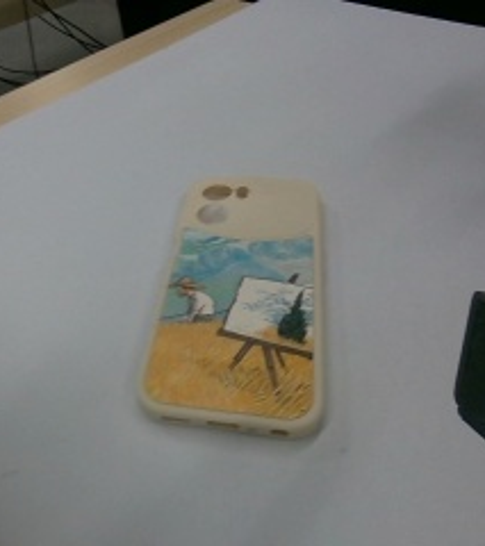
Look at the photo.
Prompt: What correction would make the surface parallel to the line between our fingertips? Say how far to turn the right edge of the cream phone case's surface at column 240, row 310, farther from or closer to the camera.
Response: Turn it 3 degrees farther from the camera.

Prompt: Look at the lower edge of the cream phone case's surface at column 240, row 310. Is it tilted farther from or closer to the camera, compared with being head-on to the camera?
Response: Closer.

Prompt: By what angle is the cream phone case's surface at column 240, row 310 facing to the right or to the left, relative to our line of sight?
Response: 3 degrees right.

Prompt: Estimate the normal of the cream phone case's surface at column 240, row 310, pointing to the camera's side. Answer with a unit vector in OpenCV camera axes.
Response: x=0.04, y=-0.72, z=-0.69

